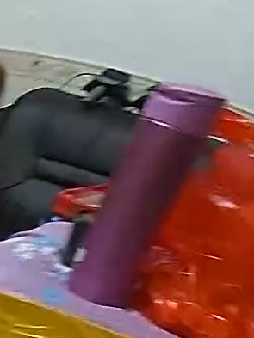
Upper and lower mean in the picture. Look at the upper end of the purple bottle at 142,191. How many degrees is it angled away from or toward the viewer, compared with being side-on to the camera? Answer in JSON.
{"direction": "toward", "degrees": 3}
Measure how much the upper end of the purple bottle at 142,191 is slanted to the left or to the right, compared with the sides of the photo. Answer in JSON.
{"direction": "right", "degrees": 26}
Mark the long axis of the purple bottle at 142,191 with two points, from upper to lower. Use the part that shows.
197,85 and 92,301
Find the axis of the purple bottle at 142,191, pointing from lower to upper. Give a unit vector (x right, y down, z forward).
(0.39, -0.92, -0.02)
